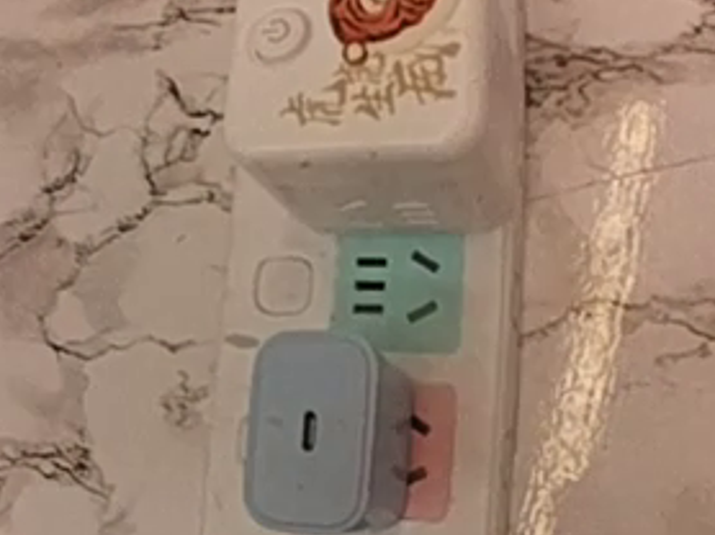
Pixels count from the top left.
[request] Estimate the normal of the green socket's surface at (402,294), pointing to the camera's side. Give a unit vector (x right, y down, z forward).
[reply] x=-0.25, y=-0.27, z=-0.93
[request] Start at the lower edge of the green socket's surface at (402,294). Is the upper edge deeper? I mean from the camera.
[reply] Yep.
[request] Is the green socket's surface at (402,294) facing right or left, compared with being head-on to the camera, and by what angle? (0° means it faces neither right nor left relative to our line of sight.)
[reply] 12° left.
